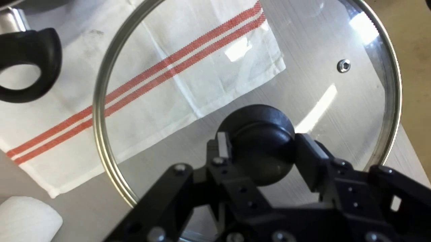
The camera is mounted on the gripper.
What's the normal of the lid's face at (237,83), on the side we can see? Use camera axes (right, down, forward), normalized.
x=0.05, y=0.37, z=-0.93
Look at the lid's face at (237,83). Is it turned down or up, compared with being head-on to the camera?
down
